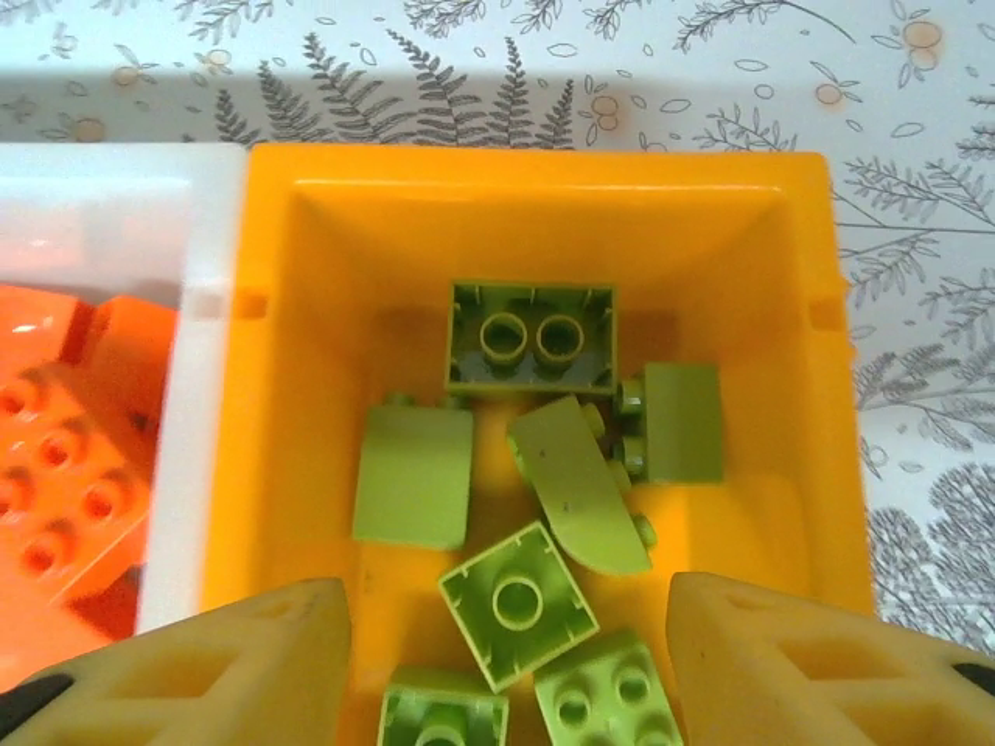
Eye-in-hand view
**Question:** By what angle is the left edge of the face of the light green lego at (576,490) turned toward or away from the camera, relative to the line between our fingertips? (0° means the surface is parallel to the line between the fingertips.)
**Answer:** away by 1°

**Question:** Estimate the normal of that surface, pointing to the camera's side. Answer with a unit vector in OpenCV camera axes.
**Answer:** [-0.03, -0.18, -0.98]

